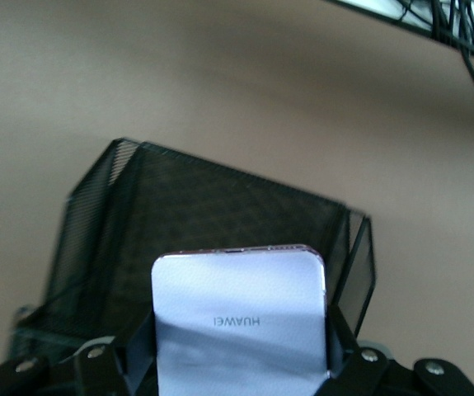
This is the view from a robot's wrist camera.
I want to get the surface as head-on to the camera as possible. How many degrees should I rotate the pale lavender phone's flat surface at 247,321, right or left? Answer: turn it 7 deg right
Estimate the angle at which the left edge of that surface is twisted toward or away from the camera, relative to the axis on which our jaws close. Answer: 4 deg away
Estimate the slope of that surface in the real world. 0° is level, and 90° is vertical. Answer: 11 deg
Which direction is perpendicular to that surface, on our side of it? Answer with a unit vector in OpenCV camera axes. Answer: x=-0.14, y=0.00, z=-0.99
